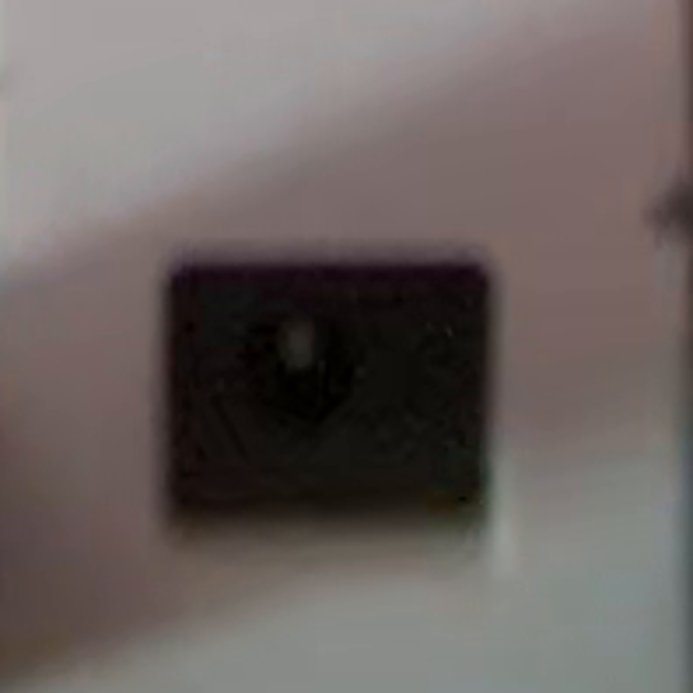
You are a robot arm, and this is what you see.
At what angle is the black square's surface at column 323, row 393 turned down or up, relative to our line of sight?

25° down.

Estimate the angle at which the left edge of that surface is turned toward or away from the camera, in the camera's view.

2° toward.

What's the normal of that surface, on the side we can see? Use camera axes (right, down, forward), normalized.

(0.04, 0.41, -0.91)

